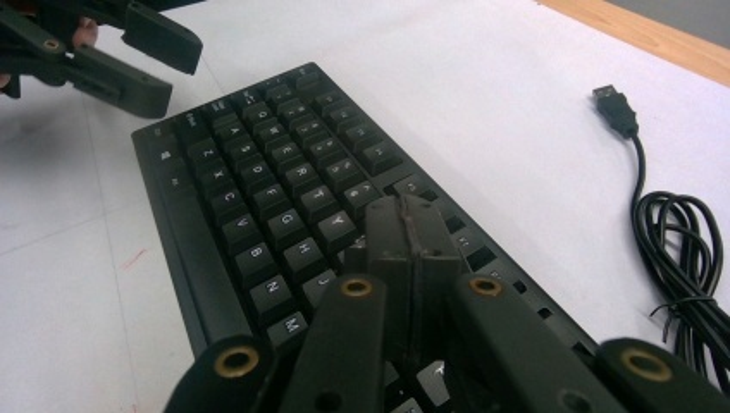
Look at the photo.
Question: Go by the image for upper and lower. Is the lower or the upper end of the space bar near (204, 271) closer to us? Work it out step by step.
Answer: Ends: upper (179, 198); lower (230, 344)
Axis, lower to upper (right, down, forward): (-0.50, -0.66, 0.56)
Result: The lower end

